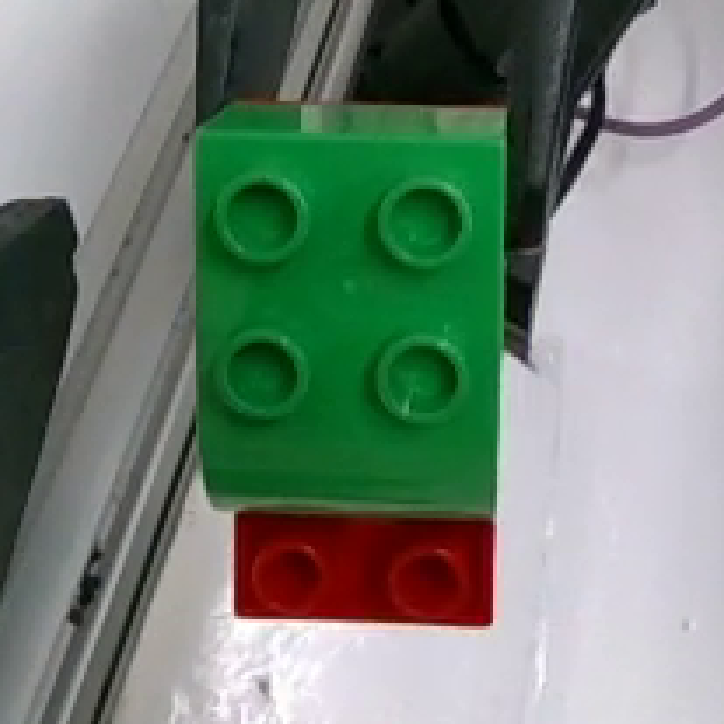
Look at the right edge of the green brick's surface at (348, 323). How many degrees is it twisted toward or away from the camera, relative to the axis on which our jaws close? 0°
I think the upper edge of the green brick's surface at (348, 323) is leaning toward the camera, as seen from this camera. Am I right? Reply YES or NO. YES
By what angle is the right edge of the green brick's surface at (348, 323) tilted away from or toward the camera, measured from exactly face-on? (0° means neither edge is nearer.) Toward the camera by 6°
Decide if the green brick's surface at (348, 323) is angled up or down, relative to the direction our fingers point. Up
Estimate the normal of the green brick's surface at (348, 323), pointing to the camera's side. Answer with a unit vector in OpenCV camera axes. [-0.09, 0.35, -0.93]
